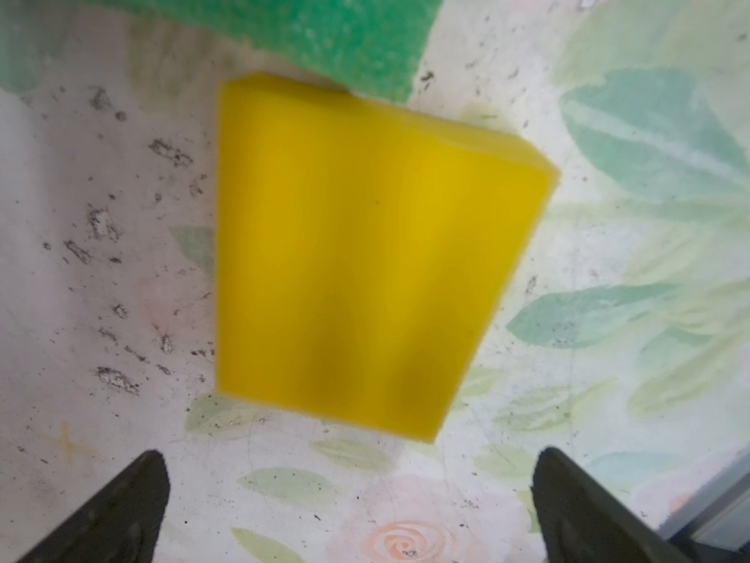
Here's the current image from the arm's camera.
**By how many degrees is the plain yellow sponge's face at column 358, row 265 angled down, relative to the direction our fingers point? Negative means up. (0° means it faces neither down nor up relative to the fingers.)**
1

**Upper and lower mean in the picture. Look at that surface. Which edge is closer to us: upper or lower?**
The upper edge

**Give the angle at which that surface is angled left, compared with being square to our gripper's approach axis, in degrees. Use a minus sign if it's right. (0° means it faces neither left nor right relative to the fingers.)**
6

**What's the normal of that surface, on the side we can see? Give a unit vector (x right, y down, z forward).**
(-0.05, 0.52, -0.86)

